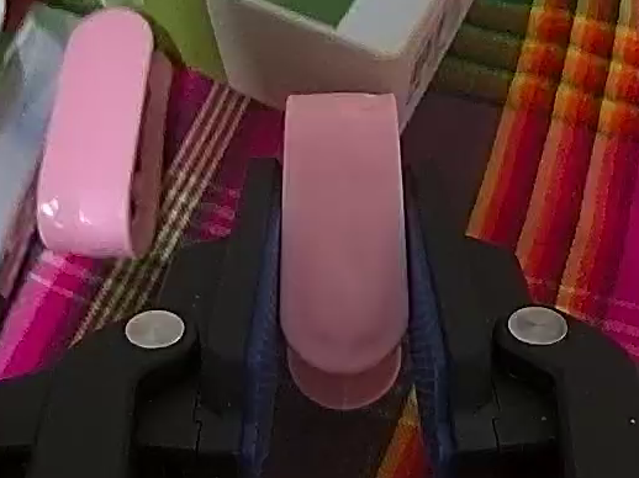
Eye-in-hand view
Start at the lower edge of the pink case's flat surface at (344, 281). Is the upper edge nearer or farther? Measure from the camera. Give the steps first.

Normal (right, down, forward): (-0.10, -0.24, -0.97)
Result: Farther

